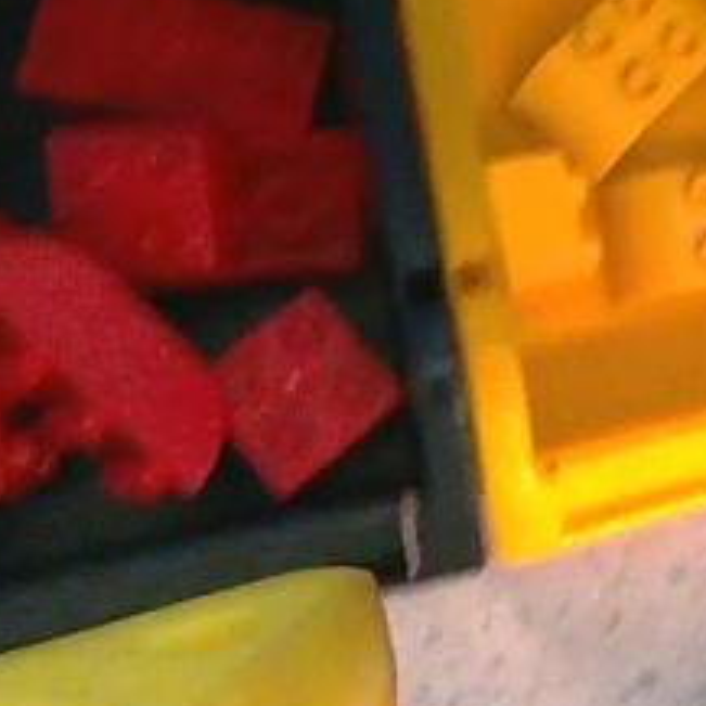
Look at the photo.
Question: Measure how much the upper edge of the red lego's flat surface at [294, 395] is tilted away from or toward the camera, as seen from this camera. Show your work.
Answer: Normal (right, down, forward): x=0.00, y=-0.13, z=-0.99
Result: away by 6°

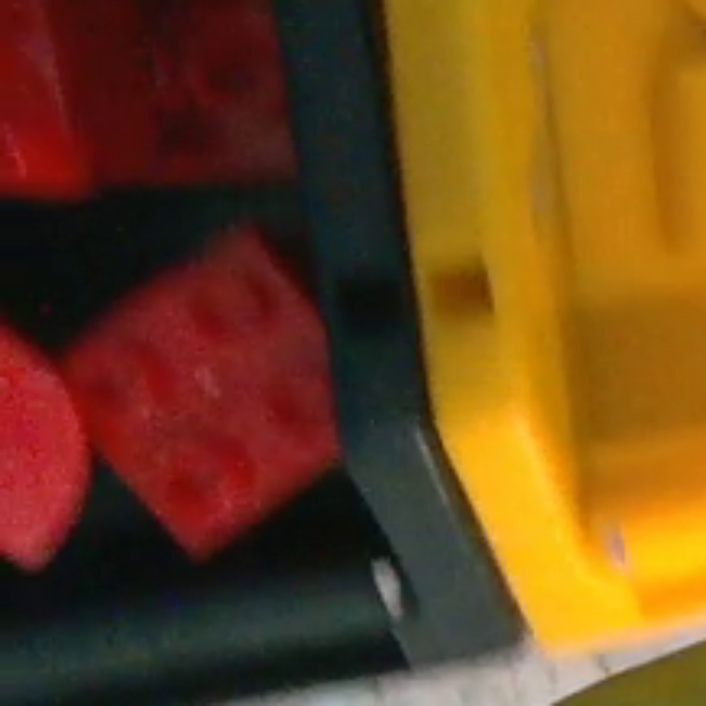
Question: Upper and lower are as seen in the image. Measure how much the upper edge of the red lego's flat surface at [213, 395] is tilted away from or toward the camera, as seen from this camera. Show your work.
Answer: Normal (right, down, forward): x=-0.18, y=0.08, z=-0.98
Result: toward by 6°

